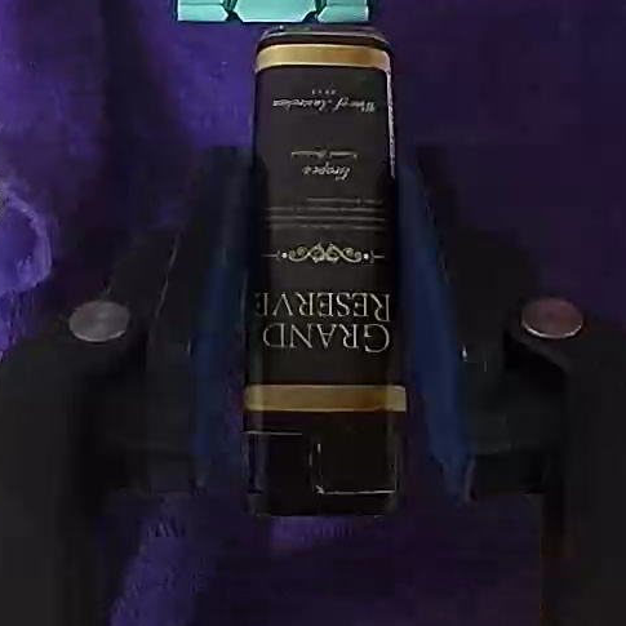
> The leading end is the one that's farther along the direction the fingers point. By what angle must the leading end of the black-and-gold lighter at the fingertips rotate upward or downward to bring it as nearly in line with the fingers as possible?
turn it 42° down
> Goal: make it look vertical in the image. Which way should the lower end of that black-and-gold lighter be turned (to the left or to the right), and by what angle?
0°
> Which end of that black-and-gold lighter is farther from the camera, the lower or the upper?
upper
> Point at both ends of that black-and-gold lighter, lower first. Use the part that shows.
x=326, y=516 and x=328, y=27
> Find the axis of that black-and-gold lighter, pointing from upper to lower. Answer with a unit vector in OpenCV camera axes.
[-0.01, 0.99, -0.13]
